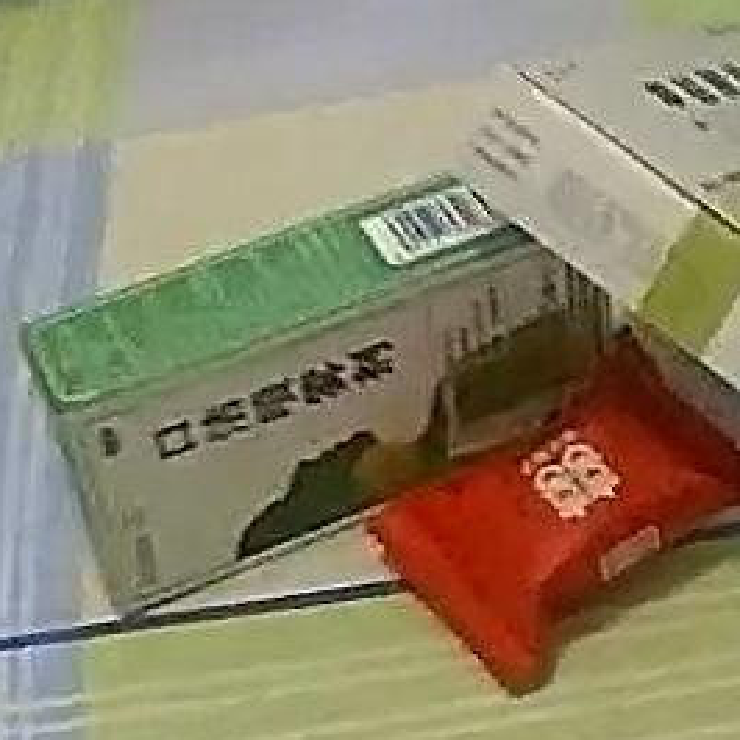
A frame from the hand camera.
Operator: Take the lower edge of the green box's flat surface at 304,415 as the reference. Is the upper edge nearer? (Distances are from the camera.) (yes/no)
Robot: yes
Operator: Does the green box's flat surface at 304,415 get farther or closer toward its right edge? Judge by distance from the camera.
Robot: farther
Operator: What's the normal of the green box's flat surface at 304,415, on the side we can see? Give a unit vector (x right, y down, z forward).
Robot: x=0.38, y=0.55, z=-0.74
